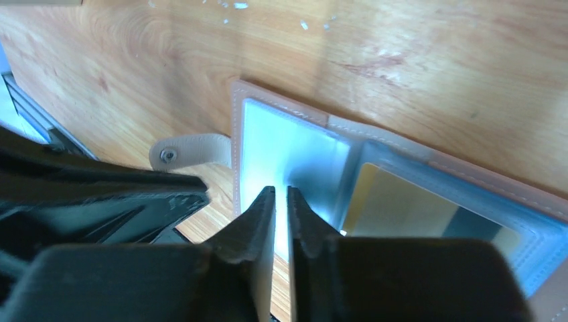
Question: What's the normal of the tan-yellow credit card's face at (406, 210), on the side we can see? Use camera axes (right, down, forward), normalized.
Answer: (-0.61, 0.34, -0.72)

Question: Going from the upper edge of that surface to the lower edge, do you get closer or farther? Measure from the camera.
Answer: farther

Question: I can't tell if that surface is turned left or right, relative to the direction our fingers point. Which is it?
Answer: left

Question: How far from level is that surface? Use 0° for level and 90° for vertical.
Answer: 1°

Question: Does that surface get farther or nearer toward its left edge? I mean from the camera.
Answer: farther

